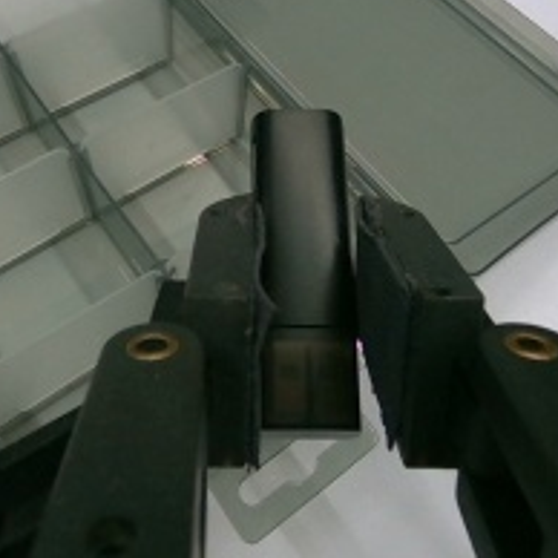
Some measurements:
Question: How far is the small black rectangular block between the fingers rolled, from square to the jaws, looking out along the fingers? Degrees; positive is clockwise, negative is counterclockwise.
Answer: -4

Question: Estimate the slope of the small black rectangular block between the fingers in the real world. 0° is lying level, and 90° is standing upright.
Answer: 10°.

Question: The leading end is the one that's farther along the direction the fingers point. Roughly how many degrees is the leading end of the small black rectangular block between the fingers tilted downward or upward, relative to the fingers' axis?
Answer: 51° up.

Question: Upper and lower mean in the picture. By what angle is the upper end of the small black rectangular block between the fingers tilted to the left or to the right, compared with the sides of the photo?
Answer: 5° left.

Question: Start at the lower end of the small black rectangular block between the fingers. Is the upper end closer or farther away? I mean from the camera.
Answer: Farther away.

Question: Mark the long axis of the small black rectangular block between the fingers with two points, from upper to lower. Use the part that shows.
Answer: x=293, y=108 and x=319, y=431

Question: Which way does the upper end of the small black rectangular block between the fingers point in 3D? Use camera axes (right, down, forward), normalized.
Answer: x=-0.06, y=-0.97, z=0.25

